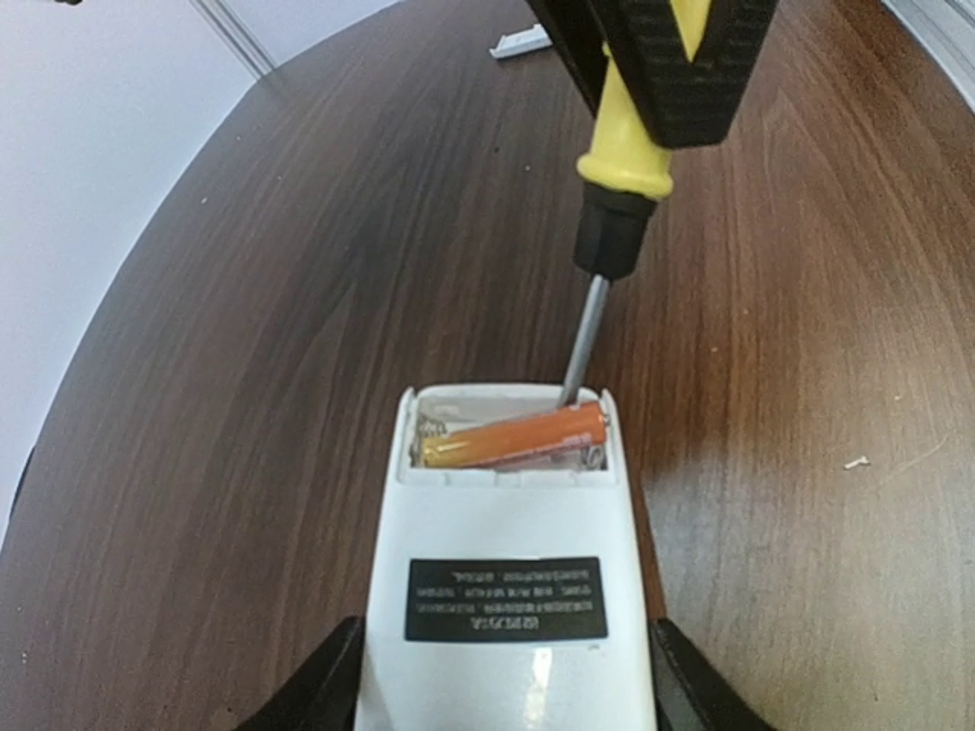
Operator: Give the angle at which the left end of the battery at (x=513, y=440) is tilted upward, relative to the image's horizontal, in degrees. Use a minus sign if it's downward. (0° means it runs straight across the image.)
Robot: -11
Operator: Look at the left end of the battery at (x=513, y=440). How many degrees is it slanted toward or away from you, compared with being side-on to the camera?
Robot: Toward me by 5°
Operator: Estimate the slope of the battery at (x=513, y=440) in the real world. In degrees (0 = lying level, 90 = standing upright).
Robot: 22°
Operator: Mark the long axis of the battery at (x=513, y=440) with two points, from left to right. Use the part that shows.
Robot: (x=421, y=458) and (x=605, y=421)
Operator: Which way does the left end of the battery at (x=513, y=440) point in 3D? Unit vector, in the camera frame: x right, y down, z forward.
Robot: (-0.98, 0.19, -0.06)
